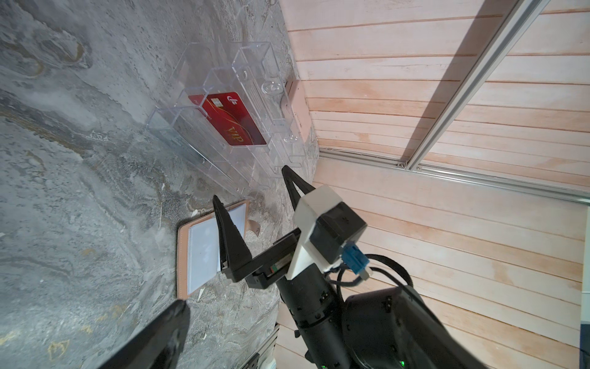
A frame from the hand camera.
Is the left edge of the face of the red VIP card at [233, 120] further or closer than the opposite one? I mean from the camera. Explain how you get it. Normal (right, down, forward): [-0.11, 0.93, -0.36]
Result: further
